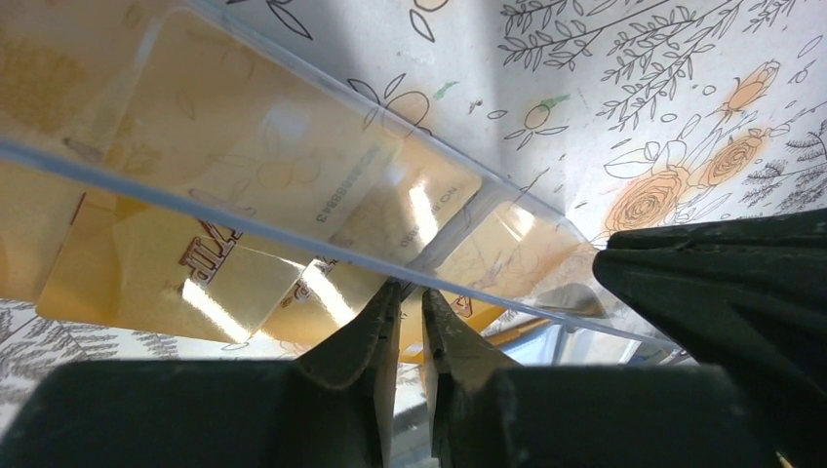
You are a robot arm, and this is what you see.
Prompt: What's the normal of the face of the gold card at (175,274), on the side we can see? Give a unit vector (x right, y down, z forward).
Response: x=0.33, y=0.61, z=-0.72

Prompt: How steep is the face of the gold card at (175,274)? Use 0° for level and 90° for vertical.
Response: 6 degrees

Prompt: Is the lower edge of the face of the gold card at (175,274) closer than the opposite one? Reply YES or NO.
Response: NO

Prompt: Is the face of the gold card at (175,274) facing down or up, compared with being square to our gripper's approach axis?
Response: up

